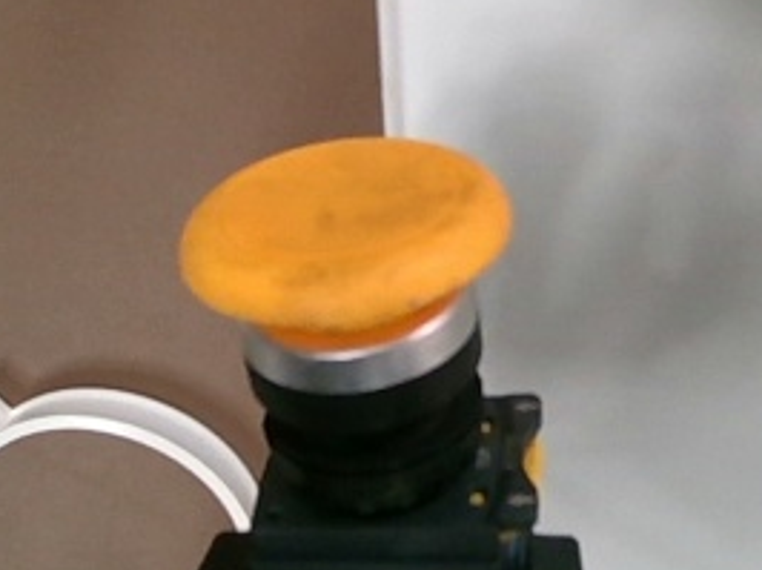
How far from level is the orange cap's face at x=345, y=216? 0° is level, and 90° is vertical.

84°

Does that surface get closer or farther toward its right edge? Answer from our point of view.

closer

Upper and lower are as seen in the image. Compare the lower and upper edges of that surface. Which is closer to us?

lower

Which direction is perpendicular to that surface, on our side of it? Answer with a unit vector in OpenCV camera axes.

(-0.08, -0.81, -0.58)

